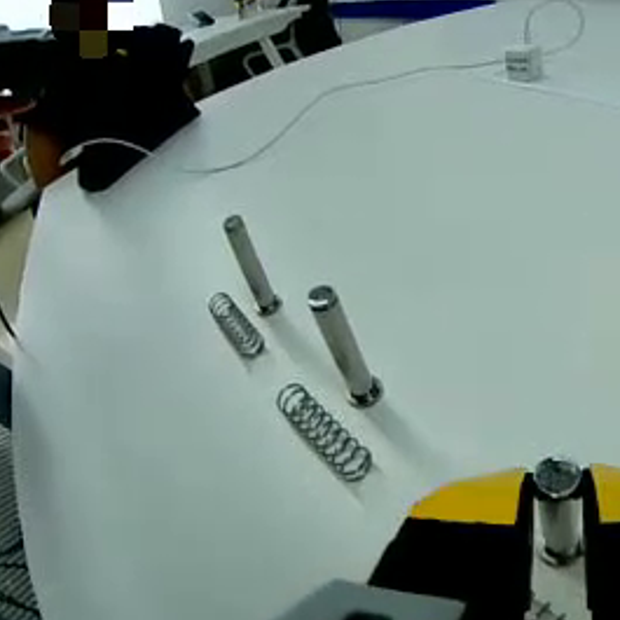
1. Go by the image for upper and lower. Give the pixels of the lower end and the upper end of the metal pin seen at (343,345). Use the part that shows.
(372,403) and (317,286)
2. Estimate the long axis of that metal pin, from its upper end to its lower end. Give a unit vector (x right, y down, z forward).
x=0.34, y=0.72, z=0.61
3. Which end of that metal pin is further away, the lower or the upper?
the lower end
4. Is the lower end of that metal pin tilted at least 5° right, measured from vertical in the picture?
yes
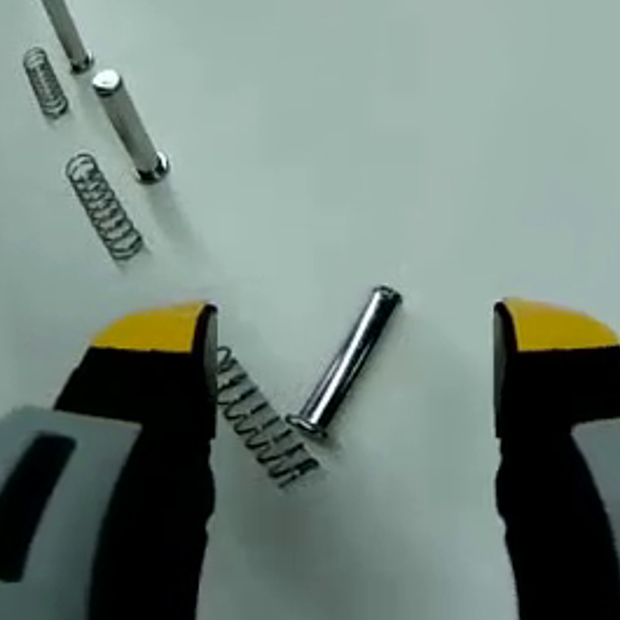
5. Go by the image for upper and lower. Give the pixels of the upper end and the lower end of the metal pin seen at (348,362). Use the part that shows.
(390,288) and (304,434)
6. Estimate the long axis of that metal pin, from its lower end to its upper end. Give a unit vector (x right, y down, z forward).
x=0.51, y=-0.82, z=0.26
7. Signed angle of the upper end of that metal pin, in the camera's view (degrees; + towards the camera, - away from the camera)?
-12
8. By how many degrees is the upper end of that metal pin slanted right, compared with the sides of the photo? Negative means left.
30
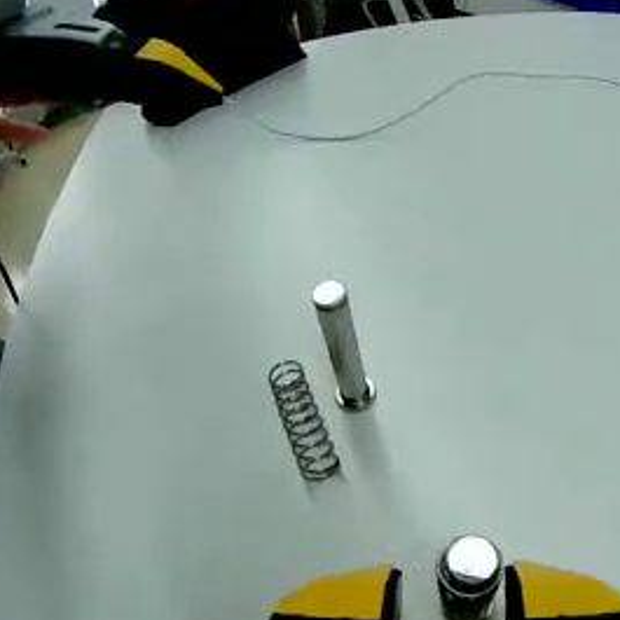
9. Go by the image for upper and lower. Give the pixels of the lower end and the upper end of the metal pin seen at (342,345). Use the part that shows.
(359,409) and (326,281)
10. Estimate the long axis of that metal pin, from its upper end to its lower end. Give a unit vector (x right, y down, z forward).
x=0.21, y=0.70, z=0.68
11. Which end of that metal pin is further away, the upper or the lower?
the lower end
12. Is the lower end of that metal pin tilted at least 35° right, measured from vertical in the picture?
no
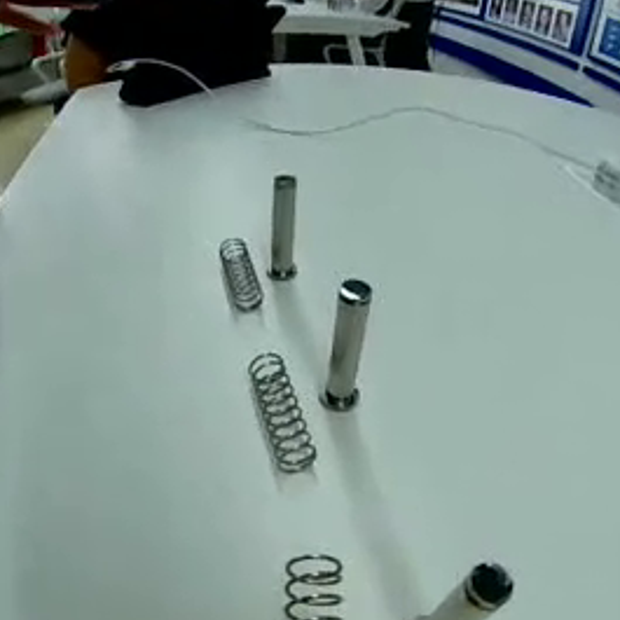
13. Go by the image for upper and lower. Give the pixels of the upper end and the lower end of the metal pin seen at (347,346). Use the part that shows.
(357,280) and (337,411)
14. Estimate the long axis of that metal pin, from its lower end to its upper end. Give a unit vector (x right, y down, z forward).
x=0.05, y=-0.77, z=-0.64
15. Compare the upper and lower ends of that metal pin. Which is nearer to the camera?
the upper end
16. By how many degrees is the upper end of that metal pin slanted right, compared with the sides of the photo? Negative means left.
9
